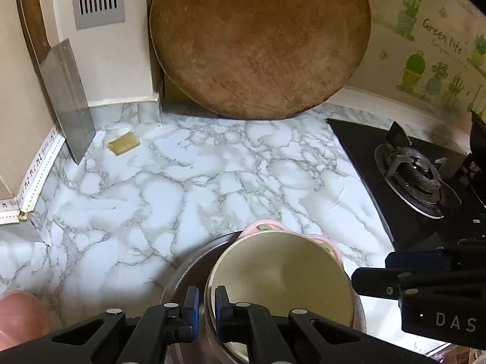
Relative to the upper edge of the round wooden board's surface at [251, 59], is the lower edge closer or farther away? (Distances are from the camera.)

farther away

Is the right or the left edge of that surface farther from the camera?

right

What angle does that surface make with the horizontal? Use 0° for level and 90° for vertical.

87°

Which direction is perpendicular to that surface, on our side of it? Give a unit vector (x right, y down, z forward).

[0.24, 0.74, -0.62]

